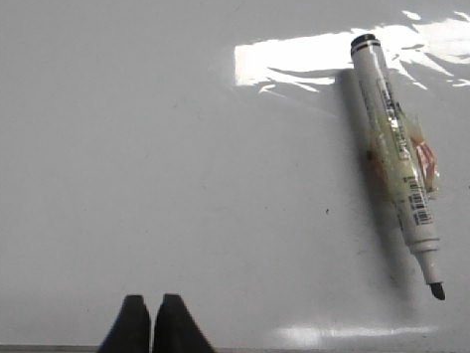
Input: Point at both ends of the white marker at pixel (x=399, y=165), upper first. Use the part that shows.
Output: (x=361, y=35) and (x=440, y=300)
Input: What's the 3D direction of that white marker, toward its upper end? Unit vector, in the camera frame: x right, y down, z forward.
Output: (-0.18, -0.94, 0.30)
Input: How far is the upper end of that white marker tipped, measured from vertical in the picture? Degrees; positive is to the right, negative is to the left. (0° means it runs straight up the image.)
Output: -17
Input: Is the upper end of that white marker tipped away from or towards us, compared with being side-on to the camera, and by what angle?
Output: 16° away from us
